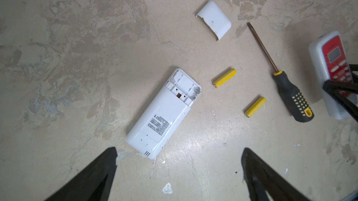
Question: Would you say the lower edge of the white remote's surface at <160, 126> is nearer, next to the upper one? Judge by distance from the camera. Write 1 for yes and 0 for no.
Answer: 0

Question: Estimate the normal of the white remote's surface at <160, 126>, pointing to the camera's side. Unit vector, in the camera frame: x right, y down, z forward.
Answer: x=0.18, y=0.16, z=-0.97

